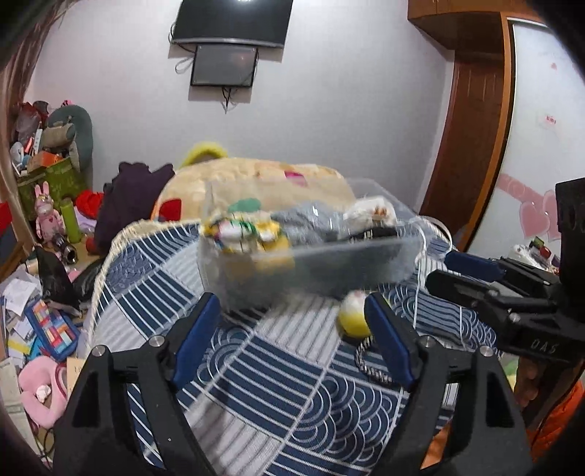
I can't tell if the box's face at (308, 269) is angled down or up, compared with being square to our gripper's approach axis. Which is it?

down

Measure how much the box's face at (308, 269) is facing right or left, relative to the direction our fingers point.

16° right

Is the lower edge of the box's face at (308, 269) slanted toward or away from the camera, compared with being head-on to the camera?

away from the camera

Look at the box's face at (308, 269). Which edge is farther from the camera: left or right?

the right edge

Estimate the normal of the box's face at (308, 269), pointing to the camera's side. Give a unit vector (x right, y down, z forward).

[0.26, 0.63, -0.73]

